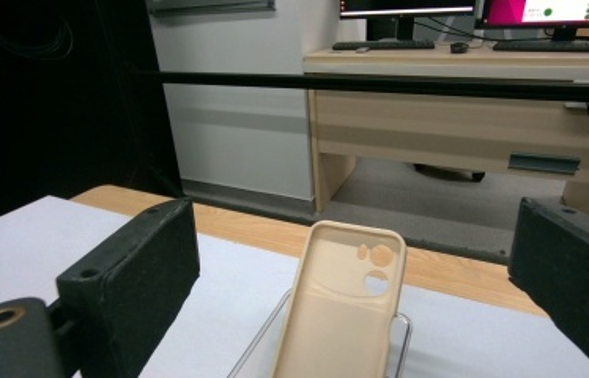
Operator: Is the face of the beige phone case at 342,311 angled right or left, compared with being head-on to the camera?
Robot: Left
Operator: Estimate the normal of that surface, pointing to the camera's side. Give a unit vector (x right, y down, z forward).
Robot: (-0.30, -0.44, -0.85)
